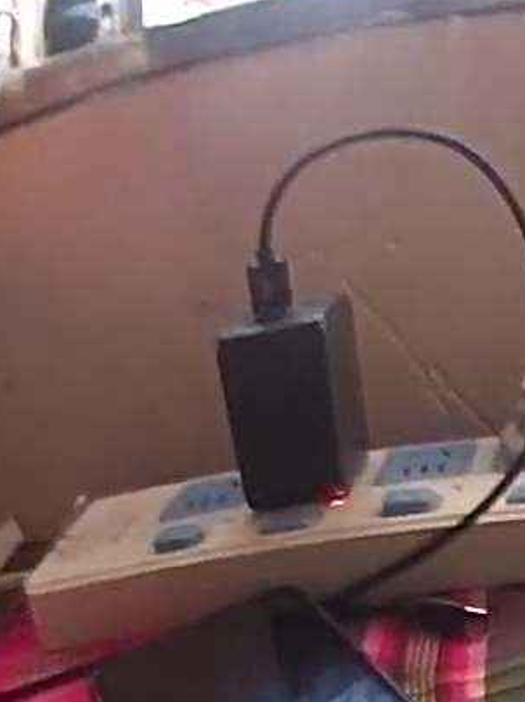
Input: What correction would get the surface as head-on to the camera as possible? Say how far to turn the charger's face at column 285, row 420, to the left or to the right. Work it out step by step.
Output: Normal (right, down, forward): (-0.22, 0.28, -0.94)
Result: turn it to the right by 12°
